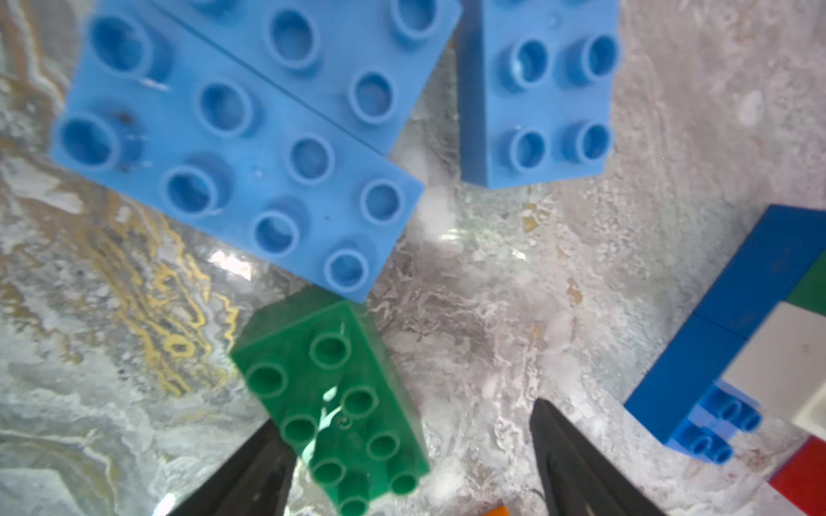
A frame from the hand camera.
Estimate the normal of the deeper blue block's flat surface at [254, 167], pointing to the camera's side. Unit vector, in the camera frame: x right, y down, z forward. x=0.20, y=0.31, z=-0.93
